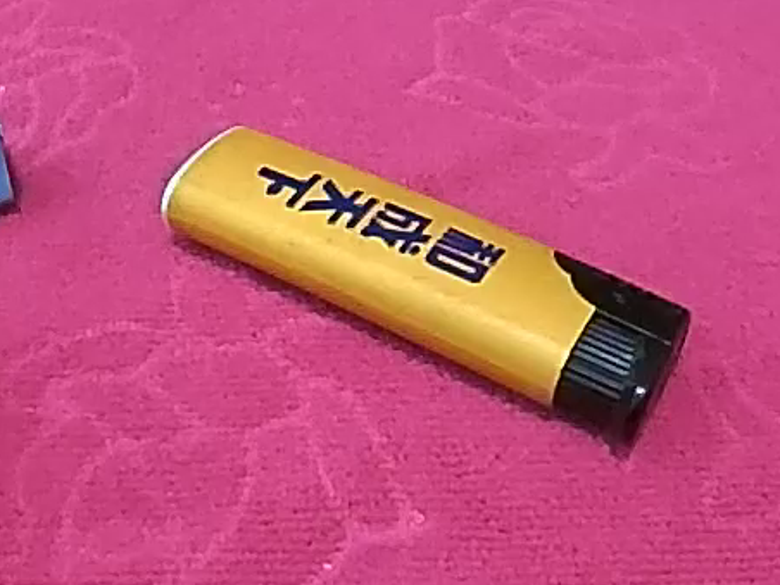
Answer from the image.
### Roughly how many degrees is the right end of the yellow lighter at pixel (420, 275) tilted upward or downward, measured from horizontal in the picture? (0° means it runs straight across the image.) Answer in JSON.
{"direction": "down", "degrees": 25}

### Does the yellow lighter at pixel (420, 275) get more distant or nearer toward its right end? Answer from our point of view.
nearer

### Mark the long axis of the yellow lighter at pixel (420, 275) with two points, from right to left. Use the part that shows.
(663, 393) and (173, 165)

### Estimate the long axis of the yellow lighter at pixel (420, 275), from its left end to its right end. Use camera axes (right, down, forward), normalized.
(0.85, 0.40, -0.34)

